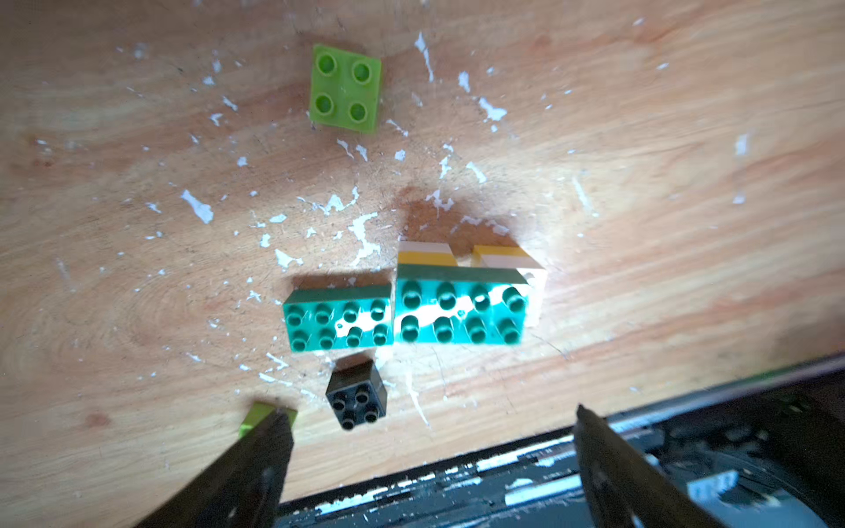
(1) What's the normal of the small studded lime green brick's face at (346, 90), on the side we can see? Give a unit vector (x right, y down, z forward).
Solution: (0.07, 0.28, -0.96)
